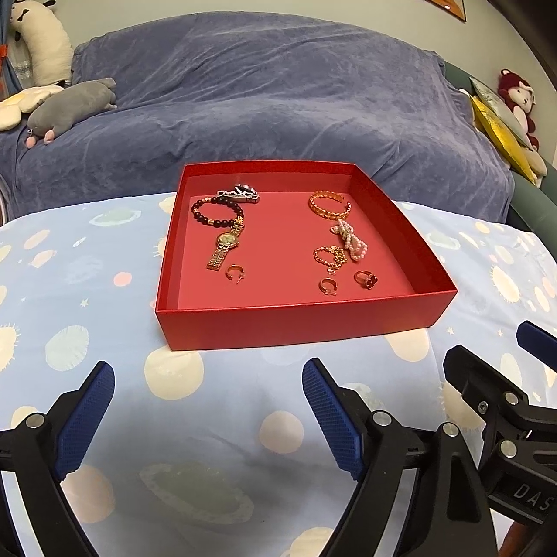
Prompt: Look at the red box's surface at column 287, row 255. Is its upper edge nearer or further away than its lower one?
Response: Further away.

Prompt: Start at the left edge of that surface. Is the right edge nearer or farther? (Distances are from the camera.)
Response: Farther.

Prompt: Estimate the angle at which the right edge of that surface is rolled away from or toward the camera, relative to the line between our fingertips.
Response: Toward by 6 degrees.

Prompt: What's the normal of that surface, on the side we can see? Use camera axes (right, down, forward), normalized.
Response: x=0.10, y=-0.69, z=-0.72

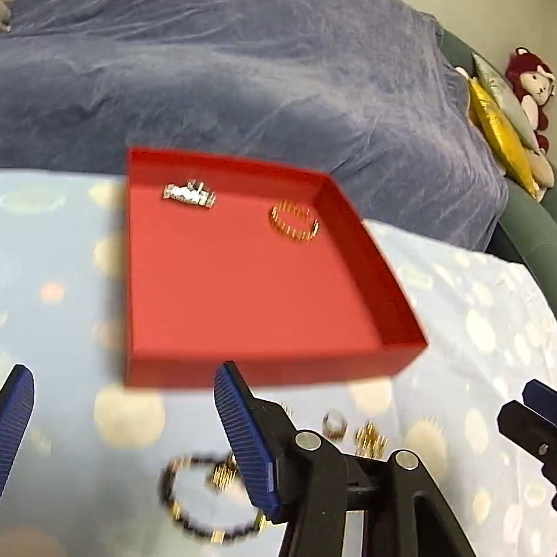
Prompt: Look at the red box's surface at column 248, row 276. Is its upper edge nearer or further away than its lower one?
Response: Further away.

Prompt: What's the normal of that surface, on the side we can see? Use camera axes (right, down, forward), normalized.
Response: x=0.37, y=-0.66, z=-0.65

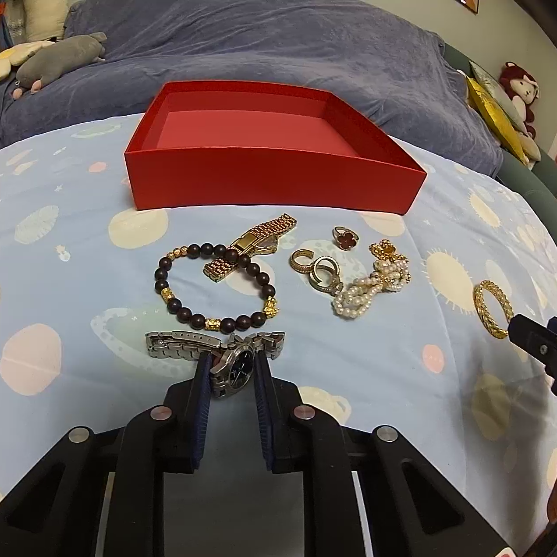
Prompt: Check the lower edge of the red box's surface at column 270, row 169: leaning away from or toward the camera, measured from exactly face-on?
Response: Away.

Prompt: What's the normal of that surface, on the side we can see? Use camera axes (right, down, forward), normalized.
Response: x=0.19, y=0.80, z=-0.57

